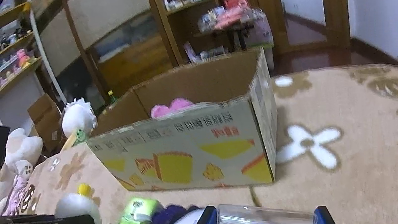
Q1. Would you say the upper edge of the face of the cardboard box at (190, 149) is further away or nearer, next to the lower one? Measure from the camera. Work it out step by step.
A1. Normal (right, down, forward): (-0.28, 0.58, -0.76)
Result: Nearer

